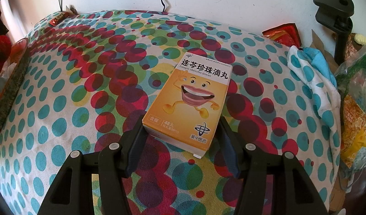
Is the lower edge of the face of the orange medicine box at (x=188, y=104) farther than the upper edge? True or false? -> false
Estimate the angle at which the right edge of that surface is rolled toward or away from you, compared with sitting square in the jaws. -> 1 degree away from me
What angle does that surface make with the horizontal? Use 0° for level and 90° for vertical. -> 1 degree
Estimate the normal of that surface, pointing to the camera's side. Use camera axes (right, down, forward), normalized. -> (0.02, -0.47, -0.88)
